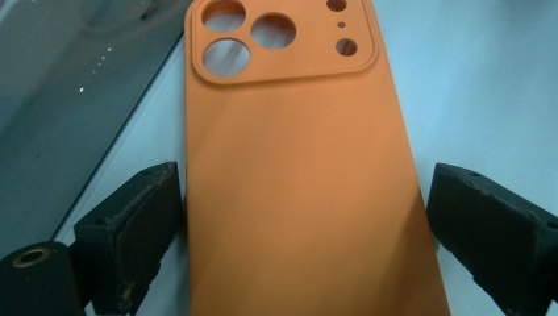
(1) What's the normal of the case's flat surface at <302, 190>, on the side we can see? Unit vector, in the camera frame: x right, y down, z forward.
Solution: (0.01, -0.26, -0.96)
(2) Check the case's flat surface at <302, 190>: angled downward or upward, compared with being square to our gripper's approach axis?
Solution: upward
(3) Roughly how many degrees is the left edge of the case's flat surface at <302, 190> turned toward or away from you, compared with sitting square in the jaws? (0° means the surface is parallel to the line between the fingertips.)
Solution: toward me by 1 degree
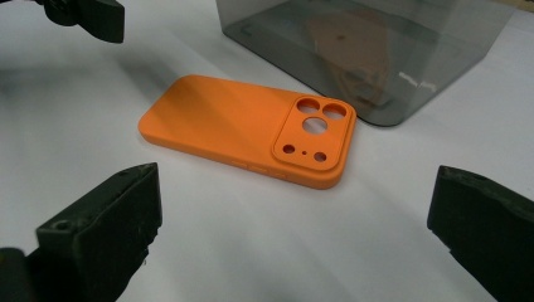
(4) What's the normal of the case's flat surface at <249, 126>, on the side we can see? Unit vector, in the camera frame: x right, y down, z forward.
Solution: (-0.09, -0.64, -0.76)
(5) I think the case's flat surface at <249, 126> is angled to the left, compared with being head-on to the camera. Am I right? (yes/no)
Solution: yes
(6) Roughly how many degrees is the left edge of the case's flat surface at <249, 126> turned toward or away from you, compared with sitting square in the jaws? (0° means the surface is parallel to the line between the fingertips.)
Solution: away from me by 5 degrees
